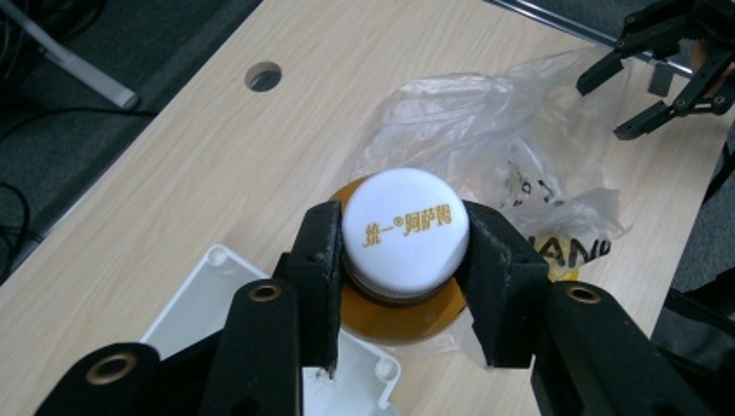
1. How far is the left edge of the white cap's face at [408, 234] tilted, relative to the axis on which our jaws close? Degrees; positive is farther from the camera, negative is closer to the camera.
2
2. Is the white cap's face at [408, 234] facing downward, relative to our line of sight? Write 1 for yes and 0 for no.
0
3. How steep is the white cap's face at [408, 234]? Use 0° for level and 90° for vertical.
3°
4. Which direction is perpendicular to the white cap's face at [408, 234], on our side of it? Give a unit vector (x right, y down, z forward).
x=-0.03, y=-0.32, z=-0.95
